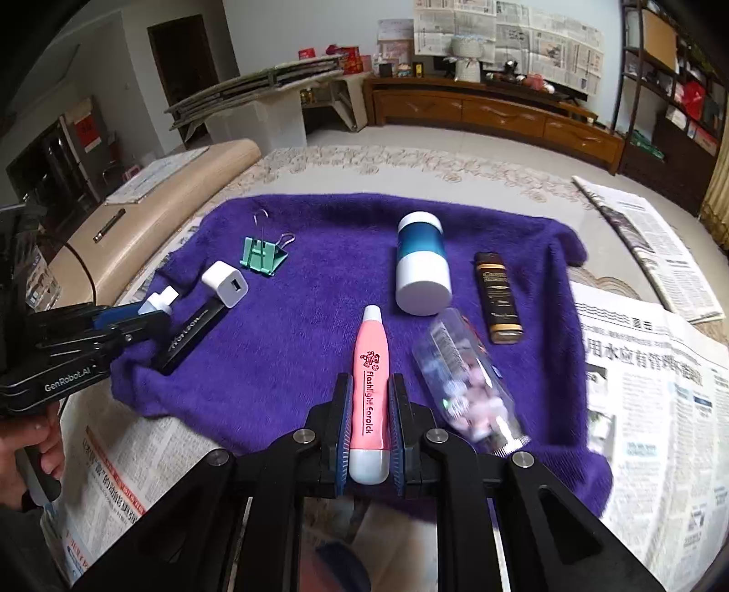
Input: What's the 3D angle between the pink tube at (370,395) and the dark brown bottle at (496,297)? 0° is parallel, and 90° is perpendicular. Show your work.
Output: Ends: upper (371,305); lower (369,484)
Axis, lower to upper (right, down, forward): (0.02, -0.74, 0.67)
Other ends: upper (483,250); lower (507,345)
Other axis, lower to upper: (0.08, -0.78, 0.63)
Result: 5°
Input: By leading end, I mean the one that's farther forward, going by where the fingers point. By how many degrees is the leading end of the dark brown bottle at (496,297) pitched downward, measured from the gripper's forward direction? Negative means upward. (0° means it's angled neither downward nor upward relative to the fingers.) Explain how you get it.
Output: Ends: upper (483,250); lower (507,345)
Axis, lower to upper (right, down, forward): (0.08, -0.78, 0.63)
Fingers: (0.02, -0.20, 0.98)
Result: -39
